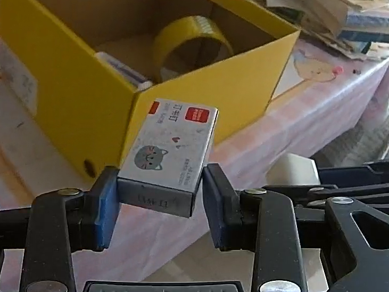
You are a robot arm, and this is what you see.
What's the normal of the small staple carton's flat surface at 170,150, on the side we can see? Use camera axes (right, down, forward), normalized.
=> [0.02, -0.73, -0.69]
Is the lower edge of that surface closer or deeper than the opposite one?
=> Closer.
